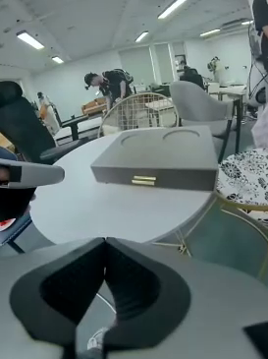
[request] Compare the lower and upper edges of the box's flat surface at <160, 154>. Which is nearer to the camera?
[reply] Lower
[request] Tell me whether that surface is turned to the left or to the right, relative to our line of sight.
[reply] Left
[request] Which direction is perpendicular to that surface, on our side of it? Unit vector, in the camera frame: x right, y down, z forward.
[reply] (-0.19, -0.79, -0.59)
